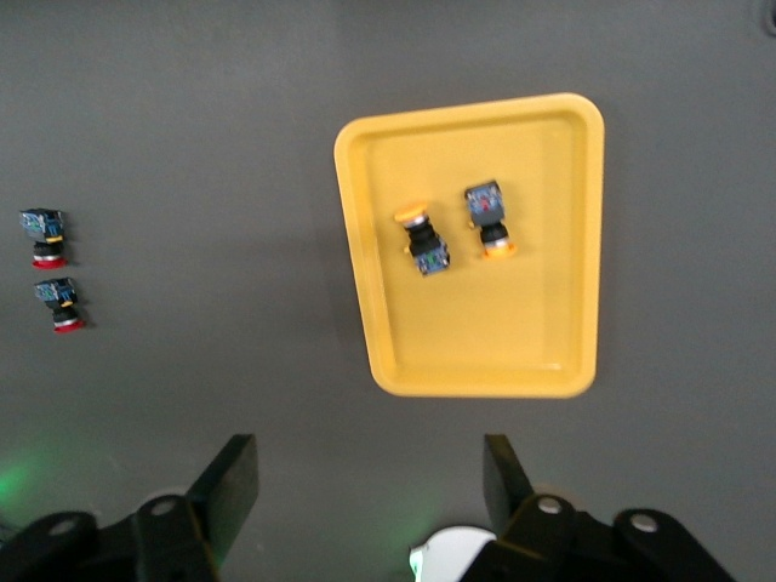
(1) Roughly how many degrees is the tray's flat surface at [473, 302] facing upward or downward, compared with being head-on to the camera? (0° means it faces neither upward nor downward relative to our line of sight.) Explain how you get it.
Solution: Normal (right, down, forward): [-0.20, 0.39, -0.90]
Result: 25° down
